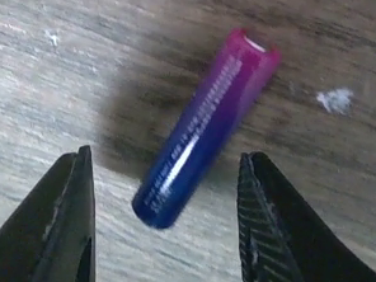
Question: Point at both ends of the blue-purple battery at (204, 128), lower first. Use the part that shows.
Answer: (144, 222) and (261, 40)

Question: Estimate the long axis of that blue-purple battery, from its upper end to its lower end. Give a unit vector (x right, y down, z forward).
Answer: x=-0.49, y=0.75, z=0.45

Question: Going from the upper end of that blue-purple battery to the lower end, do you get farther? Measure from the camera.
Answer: yes

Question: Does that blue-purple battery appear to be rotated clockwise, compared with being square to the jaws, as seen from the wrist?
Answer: yes

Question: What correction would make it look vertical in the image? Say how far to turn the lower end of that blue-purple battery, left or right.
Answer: turn it 33° right

